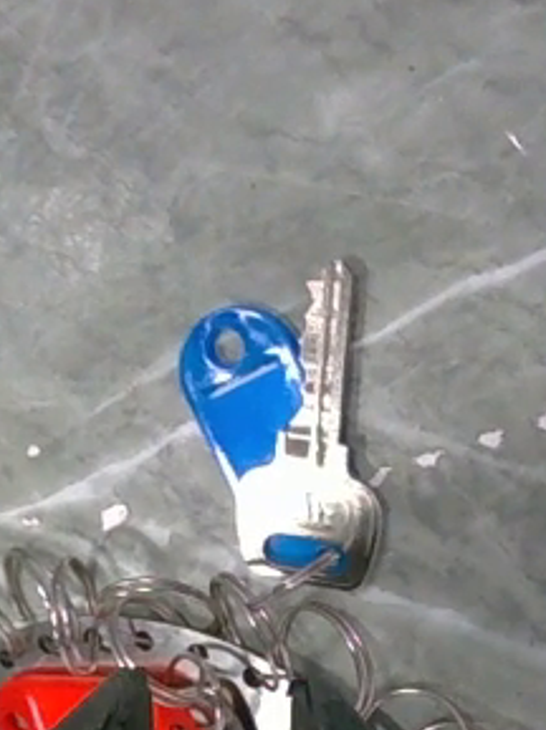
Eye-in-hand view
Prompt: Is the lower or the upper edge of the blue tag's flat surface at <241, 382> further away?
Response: the lower edge

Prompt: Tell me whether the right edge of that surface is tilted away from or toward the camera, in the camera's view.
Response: toward

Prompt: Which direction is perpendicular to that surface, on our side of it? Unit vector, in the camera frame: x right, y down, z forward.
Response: [-0.36, 0.14, -0.92]

